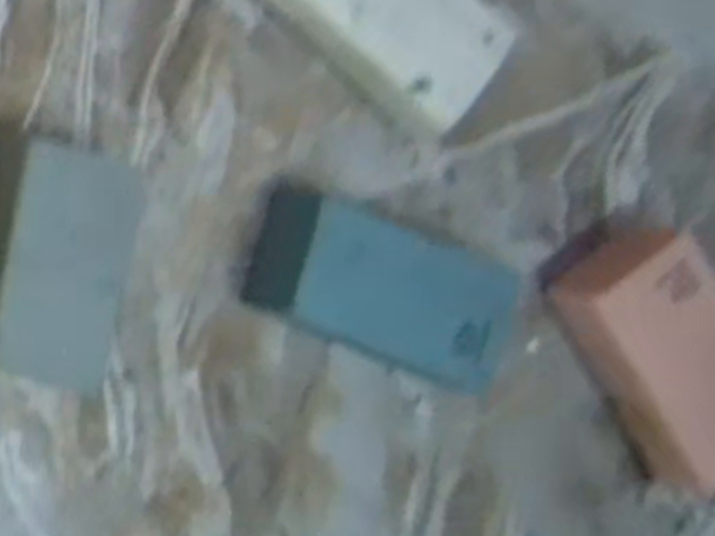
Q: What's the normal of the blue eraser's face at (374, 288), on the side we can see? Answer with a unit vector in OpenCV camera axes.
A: [0.74, 0.10, -0.66]
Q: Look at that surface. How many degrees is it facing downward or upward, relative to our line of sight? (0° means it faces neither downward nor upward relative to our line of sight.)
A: 10° downward.
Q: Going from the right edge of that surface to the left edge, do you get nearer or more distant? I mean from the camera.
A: Nearer.
